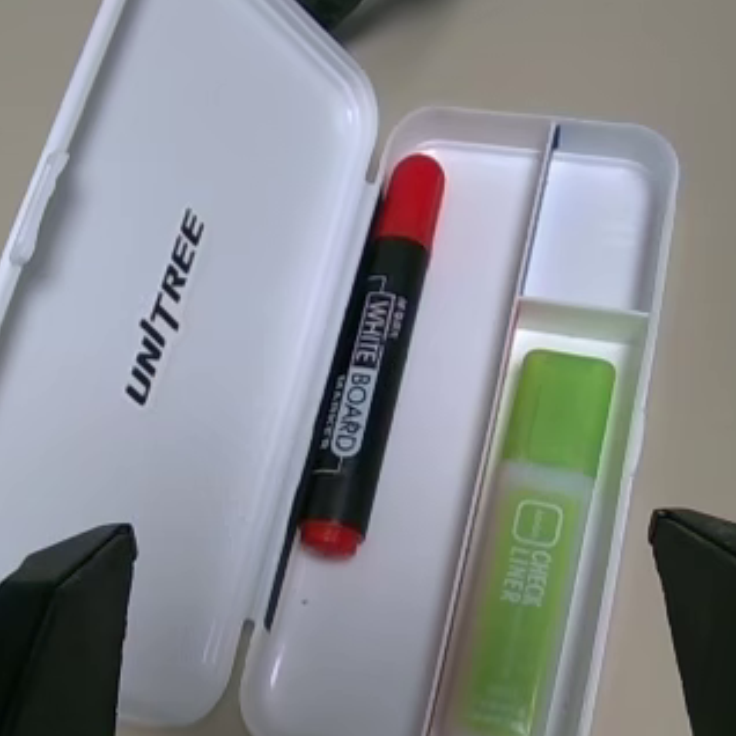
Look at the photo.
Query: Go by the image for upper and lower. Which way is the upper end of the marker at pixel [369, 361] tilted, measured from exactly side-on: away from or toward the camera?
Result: Away.
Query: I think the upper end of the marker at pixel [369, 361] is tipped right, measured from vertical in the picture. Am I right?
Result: Yep.
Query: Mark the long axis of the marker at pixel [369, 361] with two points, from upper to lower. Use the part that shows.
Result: [422, 155] and [320, 554]
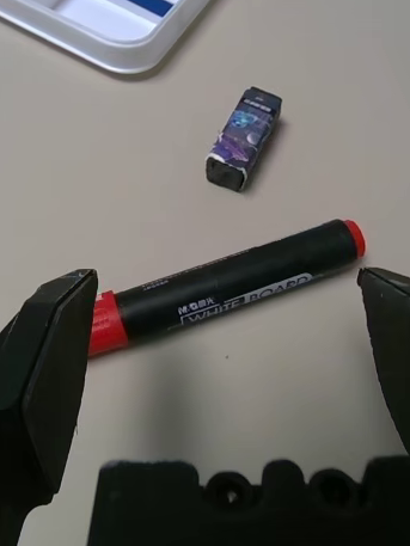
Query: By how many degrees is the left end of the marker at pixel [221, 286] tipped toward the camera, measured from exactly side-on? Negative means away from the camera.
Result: 11
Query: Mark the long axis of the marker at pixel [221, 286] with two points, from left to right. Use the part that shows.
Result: [82, 335] and [363, 236]
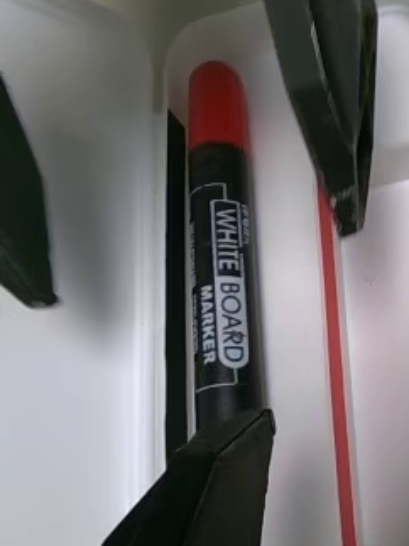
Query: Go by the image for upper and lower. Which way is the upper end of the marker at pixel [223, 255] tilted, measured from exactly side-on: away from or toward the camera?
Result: Away.
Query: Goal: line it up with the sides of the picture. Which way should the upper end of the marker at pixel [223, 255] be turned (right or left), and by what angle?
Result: Turn it 2 degrees right.
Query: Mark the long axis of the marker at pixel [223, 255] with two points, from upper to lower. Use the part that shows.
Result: [216, 61] and [230, 428]
